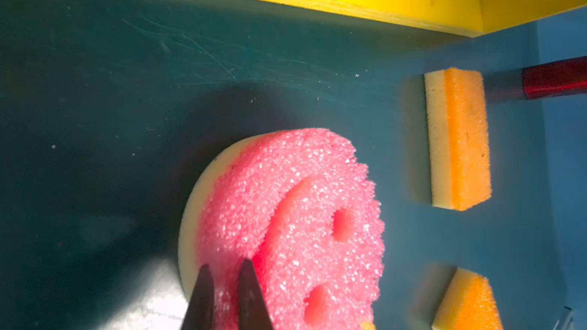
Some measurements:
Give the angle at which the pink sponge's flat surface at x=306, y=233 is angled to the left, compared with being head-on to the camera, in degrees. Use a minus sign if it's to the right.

-48

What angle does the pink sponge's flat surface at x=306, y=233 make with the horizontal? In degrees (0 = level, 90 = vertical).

5 deg.

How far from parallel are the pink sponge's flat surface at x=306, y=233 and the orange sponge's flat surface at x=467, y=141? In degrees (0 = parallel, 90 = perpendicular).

6 deg.

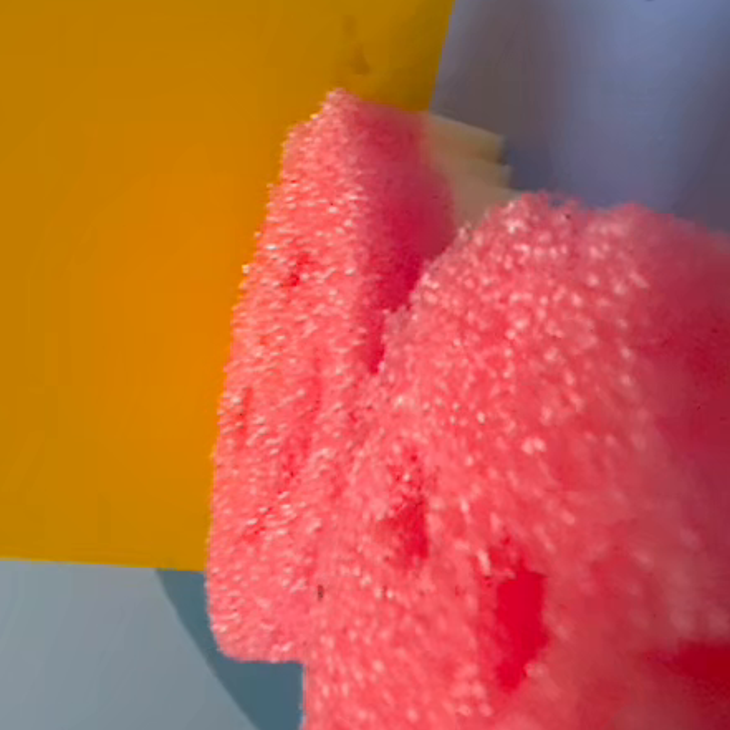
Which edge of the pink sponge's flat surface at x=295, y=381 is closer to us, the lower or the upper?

The lower edge.

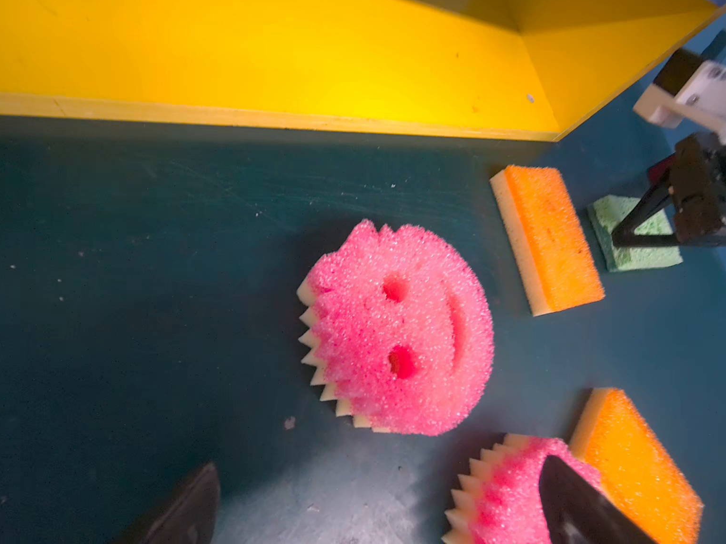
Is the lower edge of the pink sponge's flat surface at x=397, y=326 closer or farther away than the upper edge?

Closer.

